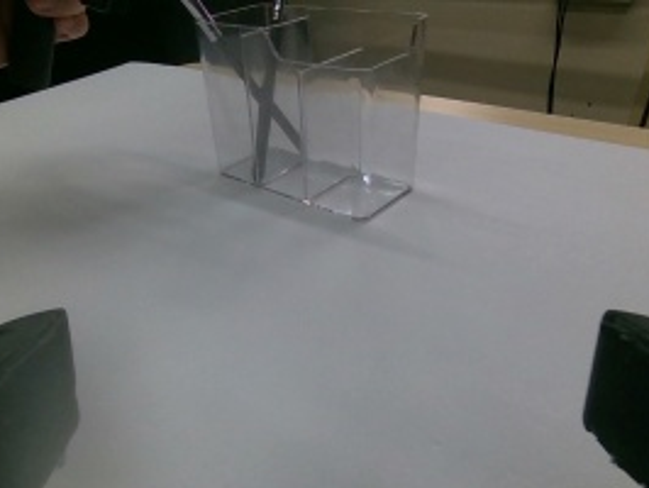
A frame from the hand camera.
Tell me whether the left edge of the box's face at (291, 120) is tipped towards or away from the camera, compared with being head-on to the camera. away
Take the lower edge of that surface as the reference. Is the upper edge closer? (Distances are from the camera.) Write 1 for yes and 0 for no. 1
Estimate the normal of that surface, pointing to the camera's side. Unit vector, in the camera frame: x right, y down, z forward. [-0.62, 0.43, -0.65]
